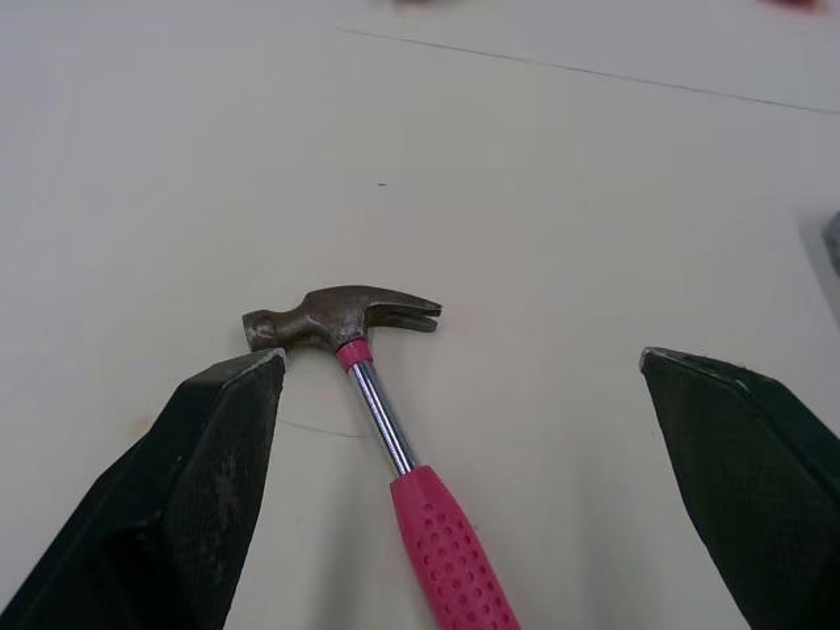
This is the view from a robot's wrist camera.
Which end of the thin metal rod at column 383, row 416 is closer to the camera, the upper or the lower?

the lower end

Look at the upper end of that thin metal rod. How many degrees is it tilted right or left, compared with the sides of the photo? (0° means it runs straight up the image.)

left by 24°

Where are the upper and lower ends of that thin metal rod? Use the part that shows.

column 359, row 361 and column 408, row 472

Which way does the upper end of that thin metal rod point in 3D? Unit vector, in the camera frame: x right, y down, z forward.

[-0.42, -0.80, 0.42]

